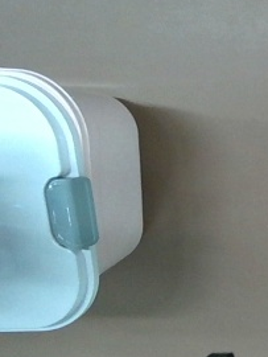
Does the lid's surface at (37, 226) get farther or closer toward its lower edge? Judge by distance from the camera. farther
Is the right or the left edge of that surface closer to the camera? right
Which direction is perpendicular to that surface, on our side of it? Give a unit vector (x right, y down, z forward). (-0.52, 0.17, -0.84)
